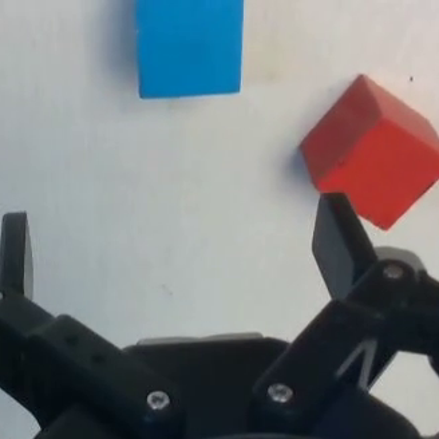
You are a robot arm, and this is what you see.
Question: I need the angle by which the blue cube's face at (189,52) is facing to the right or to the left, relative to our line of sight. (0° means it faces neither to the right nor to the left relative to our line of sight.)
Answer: Right by 3°.

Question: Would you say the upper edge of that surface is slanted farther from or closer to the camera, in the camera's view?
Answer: Closer.

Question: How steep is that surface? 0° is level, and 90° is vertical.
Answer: 1°.

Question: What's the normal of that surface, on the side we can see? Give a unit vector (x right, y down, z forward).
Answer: x=0.07, y=0.53, z=-0.85

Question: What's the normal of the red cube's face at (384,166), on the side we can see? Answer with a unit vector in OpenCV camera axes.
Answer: x=0.06, y=0.55, z=-0.83

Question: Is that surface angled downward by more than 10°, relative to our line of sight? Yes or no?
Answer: Yes.

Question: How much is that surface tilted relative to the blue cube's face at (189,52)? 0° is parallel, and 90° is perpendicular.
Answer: 1°.

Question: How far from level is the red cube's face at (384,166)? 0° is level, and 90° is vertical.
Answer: 2°.

